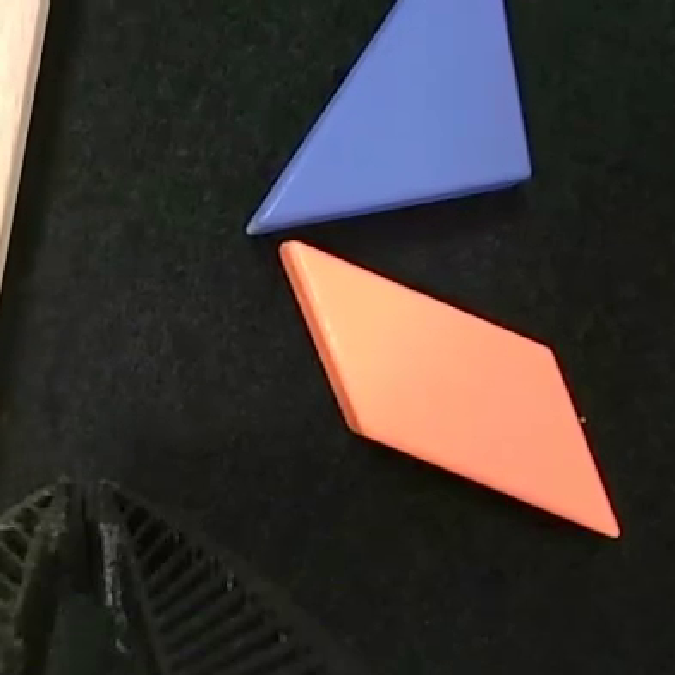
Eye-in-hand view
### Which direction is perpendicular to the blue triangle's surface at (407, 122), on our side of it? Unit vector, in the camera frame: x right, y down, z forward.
[0.28, -0.02, -0.96]

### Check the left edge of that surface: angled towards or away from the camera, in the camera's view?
towards

